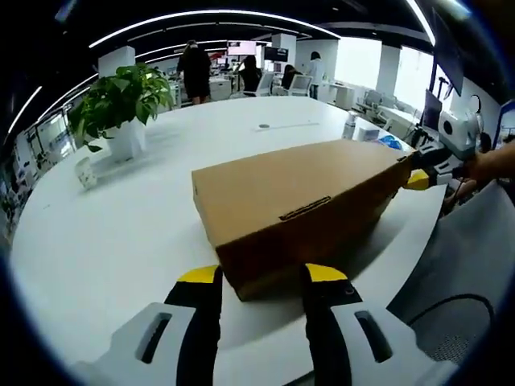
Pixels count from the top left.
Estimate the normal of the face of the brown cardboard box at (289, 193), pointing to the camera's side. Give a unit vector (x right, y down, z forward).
(-0.10, -0.85, -0.52)
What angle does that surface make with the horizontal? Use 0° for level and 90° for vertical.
12 degrees.
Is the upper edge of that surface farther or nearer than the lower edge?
Farther.
